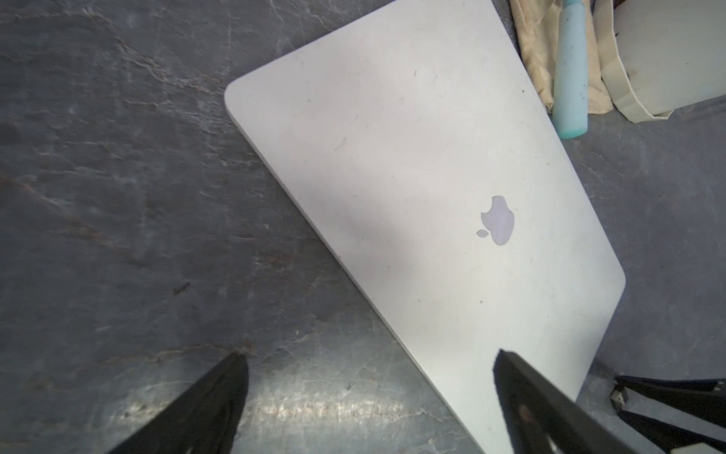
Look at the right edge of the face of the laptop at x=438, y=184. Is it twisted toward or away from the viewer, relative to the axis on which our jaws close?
away
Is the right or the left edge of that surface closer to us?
left
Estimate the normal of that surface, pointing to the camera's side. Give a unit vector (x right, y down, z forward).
x=0.40, y=-0.08, z=-0.91
